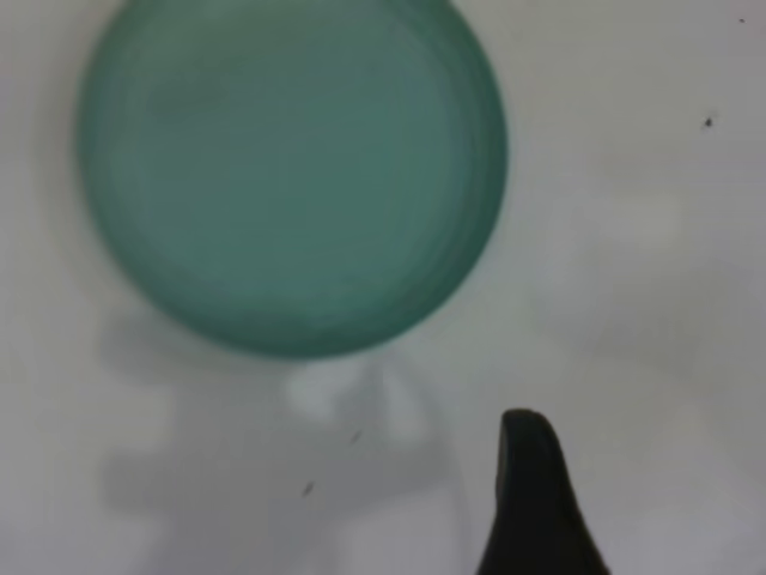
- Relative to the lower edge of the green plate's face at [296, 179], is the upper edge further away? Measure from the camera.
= Yep
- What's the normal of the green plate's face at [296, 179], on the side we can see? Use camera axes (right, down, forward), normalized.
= [0.18, -0.09, -0.98]
